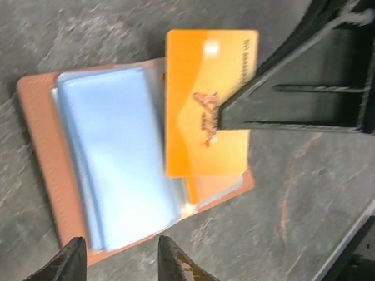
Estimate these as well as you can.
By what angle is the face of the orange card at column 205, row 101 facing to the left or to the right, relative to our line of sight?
19 degrees right

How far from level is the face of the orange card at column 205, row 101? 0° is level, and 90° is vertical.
32 degrees

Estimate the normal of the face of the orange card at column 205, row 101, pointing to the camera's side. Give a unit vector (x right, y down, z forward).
x=0.29, y=0.15, z=-0.95

